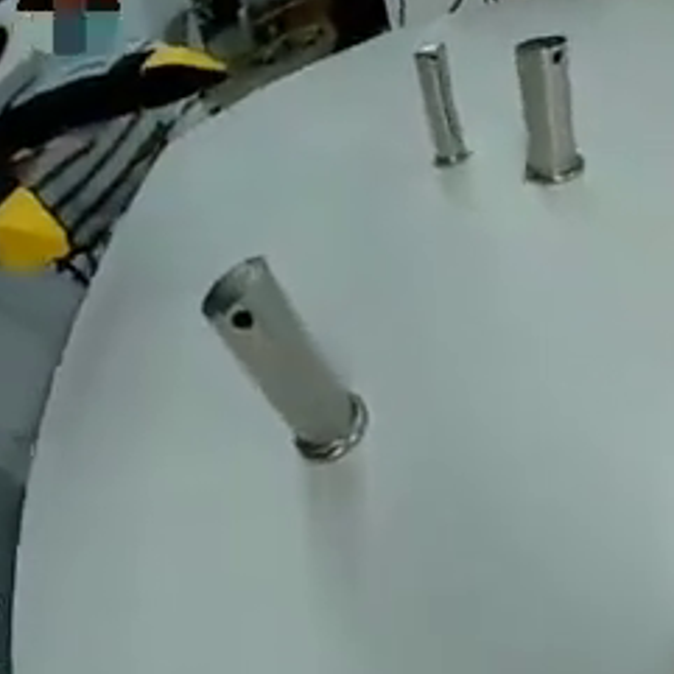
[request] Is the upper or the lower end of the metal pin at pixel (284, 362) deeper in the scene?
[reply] Lower.
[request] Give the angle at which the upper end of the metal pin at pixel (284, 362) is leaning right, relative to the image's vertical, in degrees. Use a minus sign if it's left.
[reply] -35
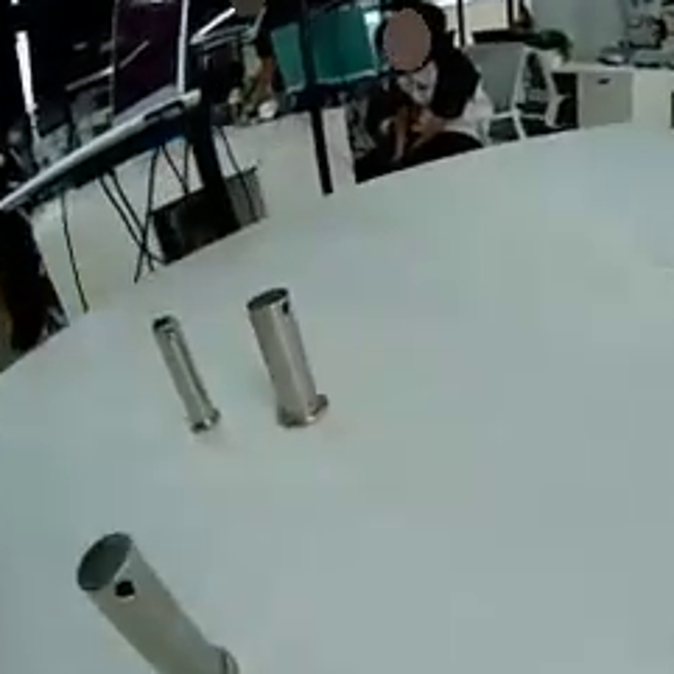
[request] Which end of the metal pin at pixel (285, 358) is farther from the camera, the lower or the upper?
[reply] Lower.
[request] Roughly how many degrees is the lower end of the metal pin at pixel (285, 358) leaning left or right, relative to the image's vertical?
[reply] 18 degrees right.
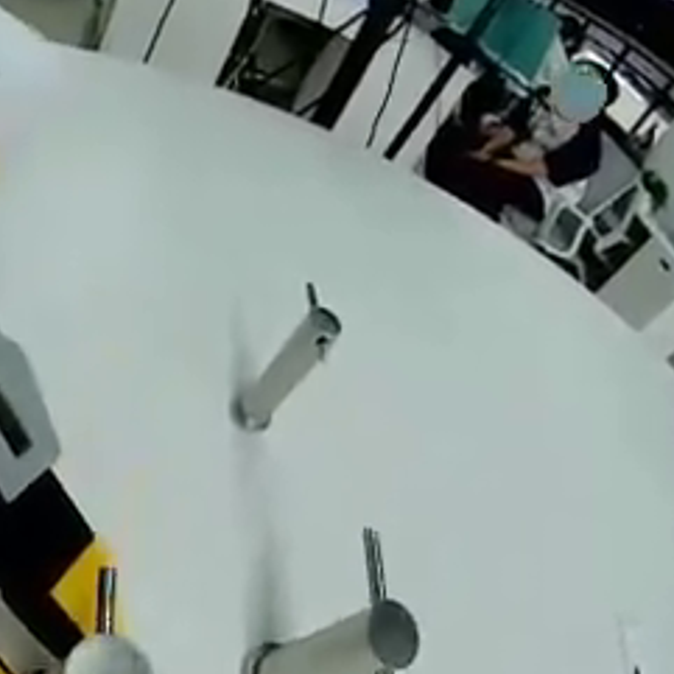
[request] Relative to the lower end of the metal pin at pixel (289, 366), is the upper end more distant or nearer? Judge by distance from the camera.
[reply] Nearer.
